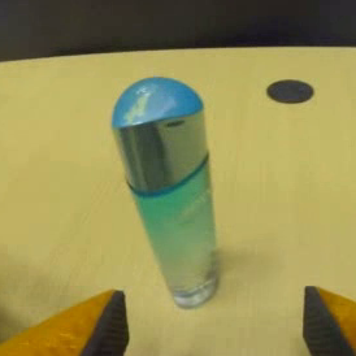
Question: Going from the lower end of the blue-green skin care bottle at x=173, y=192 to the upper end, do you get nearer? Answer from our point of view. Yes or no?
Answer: yes

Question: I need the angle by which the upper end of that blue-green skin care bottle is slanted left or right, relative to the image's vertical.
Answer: 13° left

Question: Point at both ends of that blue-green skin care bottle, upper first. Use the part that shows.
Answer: x=150, y=78 and x=200, y=305

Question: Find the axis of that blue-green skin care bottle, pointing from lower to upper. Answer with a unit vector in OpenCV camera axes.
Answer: [-0.13, -0.75, -0.64]

